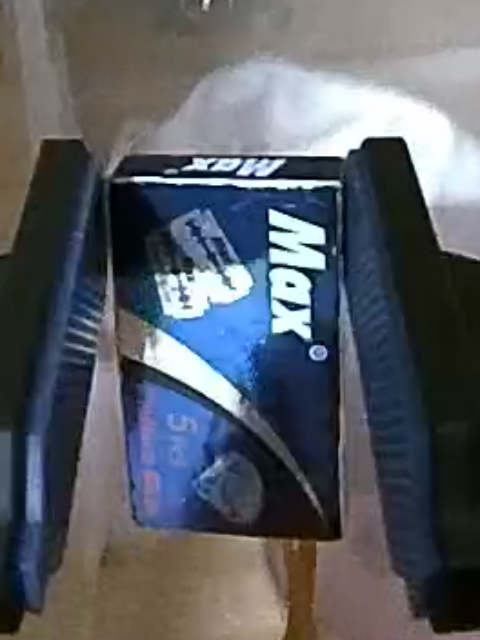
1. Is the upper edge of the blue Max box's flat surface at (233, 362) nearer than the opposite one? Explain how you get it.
Normal (right, down, forward): (-0.06, 0.30, -0.95)
Result: Yes
